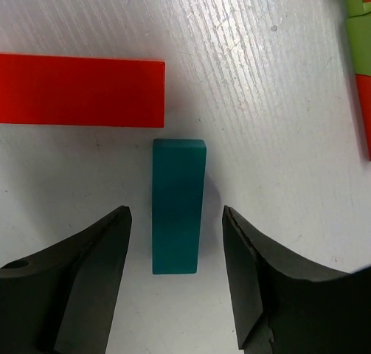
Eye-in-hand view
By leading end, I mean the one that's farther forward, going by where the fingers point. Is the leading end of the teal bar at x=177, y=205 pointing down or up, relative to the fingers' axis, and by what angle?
up by 64°
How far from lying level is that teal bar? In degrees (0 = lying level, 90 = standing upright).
0°
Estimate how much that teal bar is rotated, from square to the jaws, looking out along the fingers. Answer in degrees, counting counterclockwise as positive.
-2
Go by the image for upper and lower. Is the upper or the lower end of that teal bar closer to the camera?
the upper end
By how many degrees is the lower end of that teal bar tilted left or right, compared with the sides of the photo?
left by 1°
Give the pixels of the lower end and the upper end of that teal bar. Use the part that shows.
x=176, y=274 and x=179, y=139
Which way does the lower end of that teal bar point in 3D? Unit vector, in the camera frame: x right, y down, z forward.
x=-0.03, y=0.92, z=0.40
